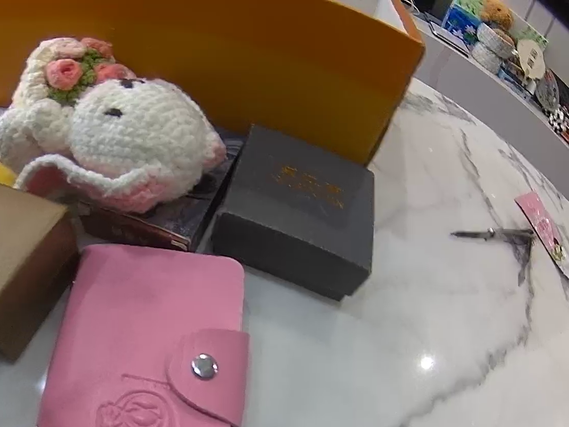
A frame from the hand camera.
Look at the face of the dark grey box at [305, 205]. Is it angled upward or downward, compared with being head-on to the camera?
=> upward
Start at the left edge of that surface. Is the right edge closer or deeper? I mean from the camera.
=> deeper
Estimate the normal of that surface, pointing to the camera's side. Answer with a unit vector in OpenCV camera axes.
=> x=0.30, y=-0.63, z=-0.72
